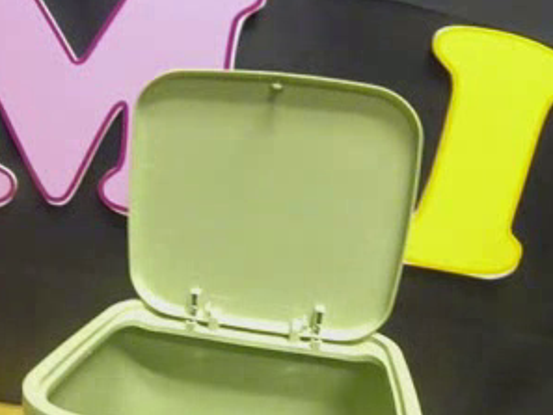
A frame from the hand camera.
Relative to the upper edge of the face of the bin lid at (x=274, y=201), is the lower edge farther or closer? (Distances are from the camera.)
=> Farther.
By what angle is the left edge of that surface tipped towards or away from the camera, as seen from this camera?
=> 8 degrees away.
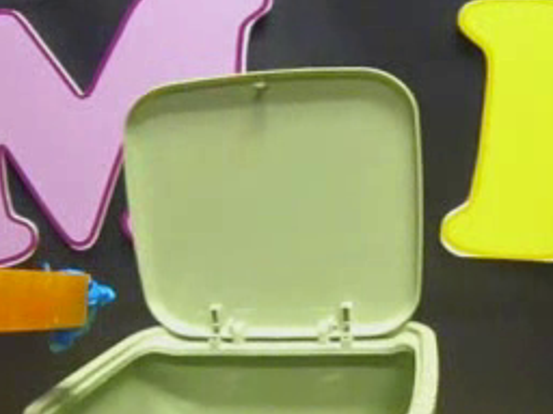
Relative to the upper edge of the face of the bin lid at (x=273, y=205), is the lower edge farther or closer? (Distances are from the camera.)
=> Farther.
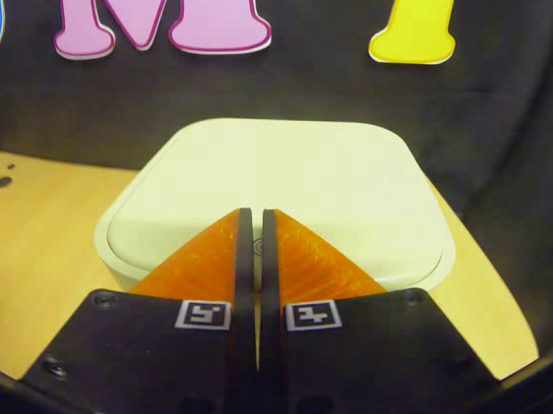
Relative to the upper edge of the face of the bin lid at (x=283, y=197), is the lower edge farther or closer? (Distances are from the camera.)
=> Closer.
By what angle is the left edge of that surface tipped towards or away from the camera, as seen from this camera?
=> 3 degrees towards.
